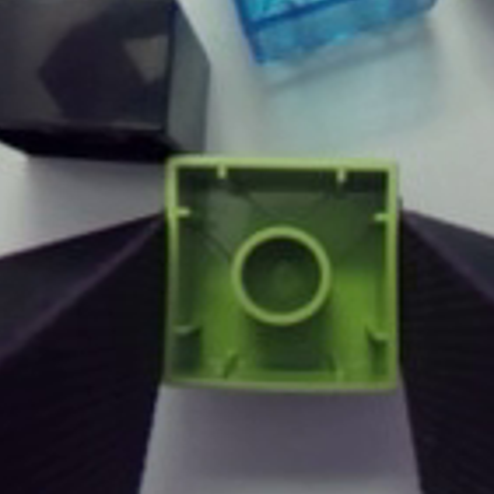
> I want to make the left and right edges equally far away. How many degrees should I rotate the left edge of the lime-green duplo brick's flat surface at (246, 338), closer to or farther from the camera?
Turn it 4 deg closer to the camera
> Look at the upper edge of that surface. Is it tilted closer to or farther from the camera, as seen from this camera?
Closer to the camera
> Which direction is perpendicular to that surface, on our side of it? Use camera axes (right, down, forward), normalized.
(-0.08, 0.12, -0.99)
